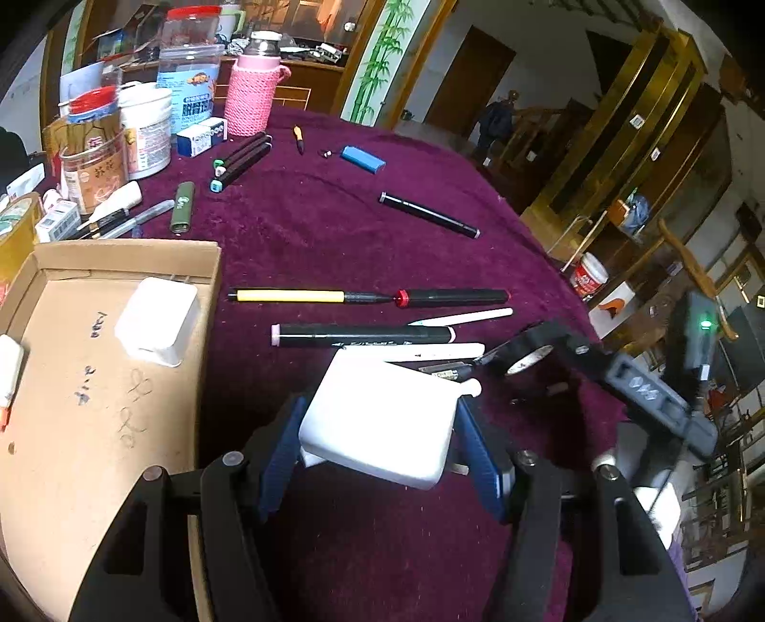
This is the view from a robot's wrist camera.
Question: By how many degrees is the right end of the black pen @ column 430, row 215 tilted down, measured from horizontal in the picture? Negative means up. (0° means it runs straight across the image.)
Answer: 21

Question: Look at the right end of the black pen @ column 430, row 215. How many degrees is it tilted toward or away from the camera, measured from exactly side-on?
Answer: 16 degrees away from the camera

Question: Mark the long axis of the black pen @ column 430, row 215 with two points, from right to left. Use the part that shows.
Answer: column 479, row 236 and column 379, row 197

